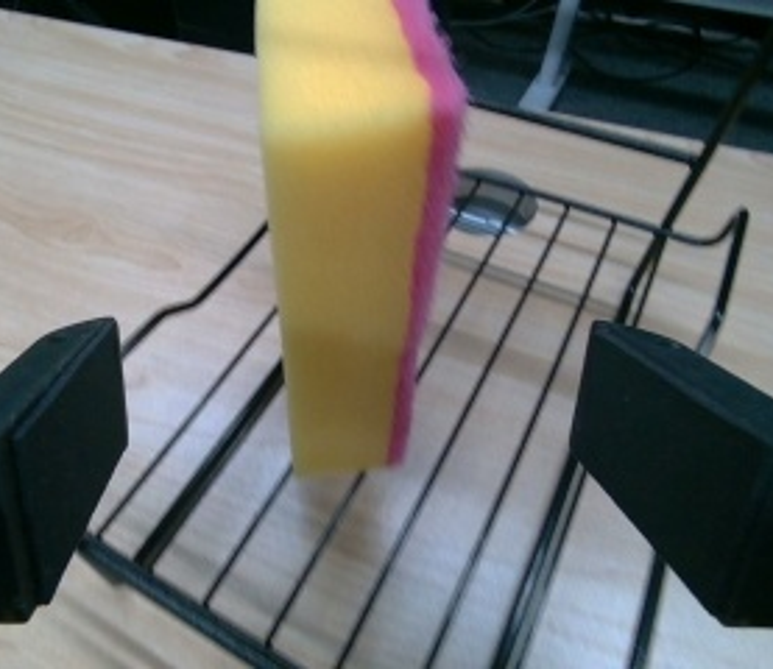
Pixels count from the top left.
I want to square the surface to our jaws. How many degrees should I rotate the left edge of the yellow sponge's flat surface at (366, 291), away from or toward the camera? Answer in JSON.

{"turn": "none", "degrees": 0}

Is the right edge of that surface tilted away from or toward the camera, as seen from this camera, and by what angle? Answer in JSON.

{"direction": "away", "degrees": 6}

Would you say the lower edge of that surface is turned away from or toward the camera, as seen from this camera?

away

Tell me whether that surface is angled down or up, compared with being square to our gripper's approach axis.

down

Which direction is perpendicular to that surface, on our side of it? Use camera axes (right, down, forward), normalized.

x=0.09, y=0.76, z=-0.64

